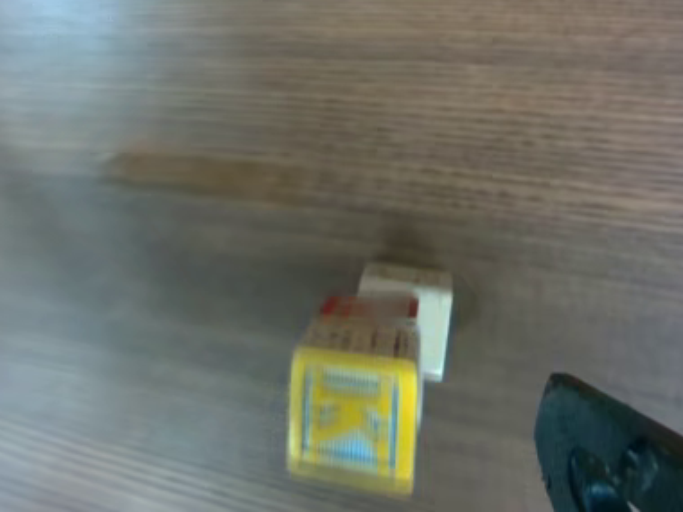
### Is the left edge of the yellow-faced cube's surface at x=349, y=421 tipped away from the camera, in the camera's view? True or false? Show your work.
Normal (right, down, forward): x=-0.23, y=0.20, z=-0.95
Result: true

